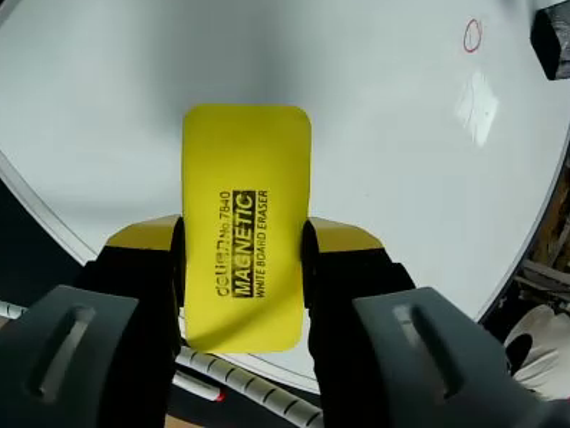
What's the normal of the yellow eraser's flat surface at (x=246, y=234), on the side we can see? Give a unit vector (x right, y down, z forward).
[0.16, 0.19, -0.97]
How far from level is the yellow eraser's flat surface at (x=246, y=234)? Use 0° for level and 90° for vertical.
9°
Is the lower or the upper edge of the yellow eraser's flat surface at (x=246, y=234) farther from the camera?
lower
